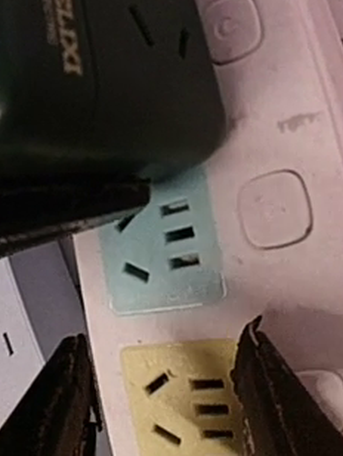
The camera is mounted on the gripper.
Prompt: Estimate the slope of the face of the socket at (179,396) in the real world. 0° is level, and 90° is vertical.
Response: 1°.

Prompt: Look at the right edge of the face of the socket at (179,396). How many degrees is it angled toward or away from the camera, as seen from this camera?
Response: Toward by 37°.

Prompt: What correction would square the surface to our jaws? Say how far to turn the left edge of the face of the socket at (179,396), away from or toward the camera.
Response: Turn it toward the camera by 37°.

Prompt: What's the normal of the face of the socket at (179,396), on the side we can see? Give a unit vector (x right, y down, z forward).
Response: (-0.59, 0.06, -0.81)

